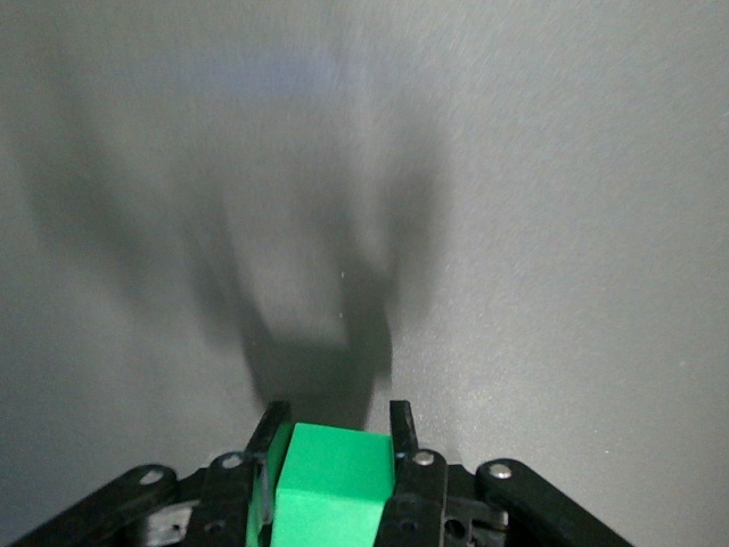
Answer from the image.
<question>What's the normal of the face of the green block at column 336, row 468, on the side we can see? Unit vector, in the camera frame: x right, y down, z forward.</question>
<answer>x=0.06, y=-0.95, z=-0.31</answer>
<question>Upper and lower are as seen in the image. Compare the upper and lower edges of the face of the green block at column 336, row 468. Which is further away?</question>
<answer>Upper.</answer>
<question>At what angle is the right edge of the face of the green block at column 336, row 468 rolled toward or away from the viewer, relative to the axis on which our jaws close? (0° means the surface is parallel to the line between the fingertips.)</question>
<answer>Away by 5 degrees.</answer>
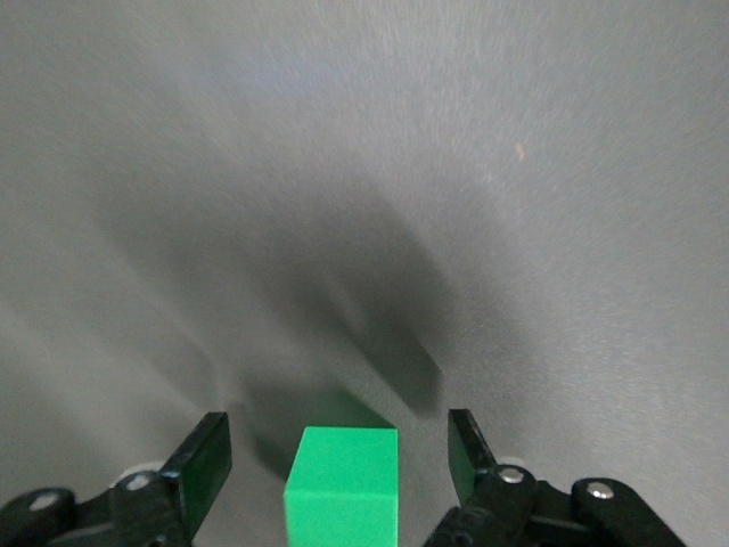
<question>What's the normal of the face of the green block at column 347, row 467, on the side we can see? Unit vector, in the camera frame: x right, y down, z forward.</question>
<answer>x=0.00, y=-0.98, z=-0.21</answer>
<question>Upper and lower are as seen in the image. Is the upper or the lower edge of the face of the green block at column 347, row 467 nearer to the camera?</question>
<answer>Lower.</answer>
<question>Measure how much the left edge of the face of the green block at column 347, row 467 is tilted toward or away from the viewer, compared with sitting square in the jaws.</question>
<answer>Toward by 1 degree.</answer>
